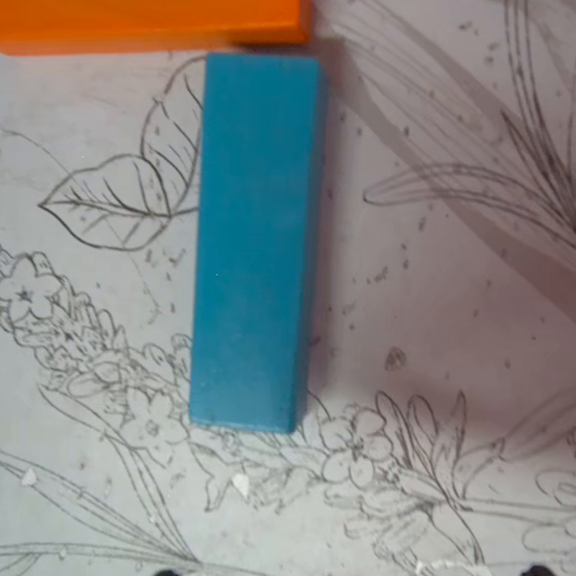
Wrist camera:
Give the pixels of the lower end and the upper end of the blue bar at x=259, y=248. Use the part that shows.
x=247, y=431 and x=271, y=52

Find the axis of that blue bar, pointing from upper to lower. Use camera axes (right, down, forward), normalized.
x=-0.07, y=0.99, z=0.08

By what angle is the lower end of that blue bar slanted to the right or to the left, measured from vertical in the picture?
4 degrees to the left

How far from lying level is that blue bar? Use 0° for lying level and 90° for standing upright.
0 degrees

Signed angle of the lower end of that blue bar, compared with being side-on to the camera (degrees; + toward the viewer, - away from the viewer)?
-1

